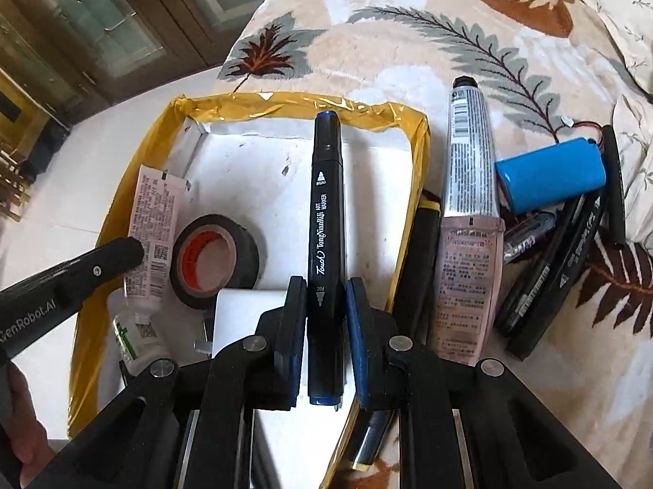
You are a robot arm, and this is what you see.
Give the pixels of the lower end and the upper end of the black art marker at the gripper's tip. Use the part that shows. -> 326,407 and 327,110
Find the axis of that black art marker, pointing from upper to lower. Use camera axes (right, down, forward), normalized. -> x=0.00, y=0.96, z=-0.29
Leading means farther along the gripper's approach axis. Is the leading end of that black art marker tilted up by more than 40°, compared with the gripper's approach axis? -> yes
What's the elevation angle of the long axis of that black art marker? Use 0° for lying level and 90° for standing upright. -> 1°
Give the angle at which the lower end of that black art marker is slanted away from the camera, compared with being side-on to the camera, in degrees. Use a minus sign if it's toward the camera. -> -18
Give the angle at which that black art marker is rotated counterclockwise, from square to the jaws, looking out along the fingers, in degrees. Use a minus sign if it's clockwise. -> 0
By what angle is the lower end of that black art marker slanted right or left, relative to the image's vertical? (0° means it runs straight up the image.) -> 0°
